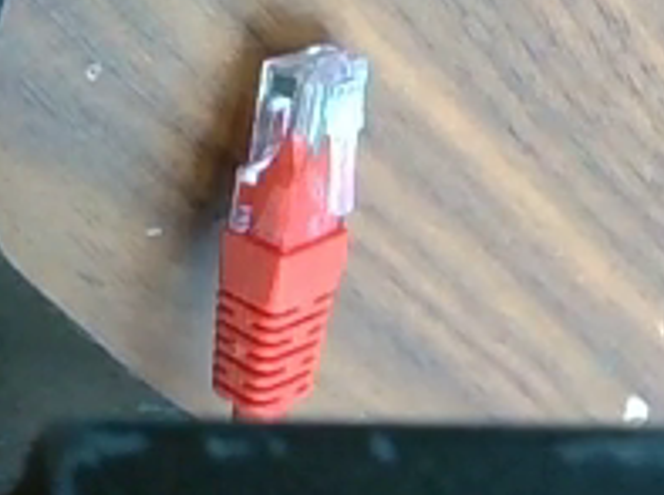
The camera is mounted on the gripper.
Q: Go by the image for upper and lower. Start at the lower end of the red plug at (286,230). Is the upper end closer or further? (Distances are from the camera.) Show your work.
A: Ends: upper (315,44); lower (255,422)
Axis, lower to upper (right, down, forward): x=0.17, y=-0.90, z=-0.40
Result: closer
